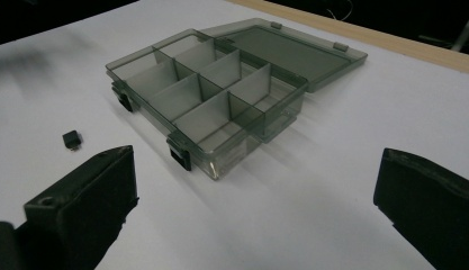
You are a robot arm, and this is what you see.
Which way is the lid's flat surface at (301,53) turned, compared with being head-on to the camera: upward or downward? Up.
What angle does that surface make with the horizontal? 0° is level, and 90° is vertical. 2°.
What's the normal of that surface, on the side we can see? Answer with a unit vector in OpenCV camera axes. [-0.10, -0.67, -0.74]
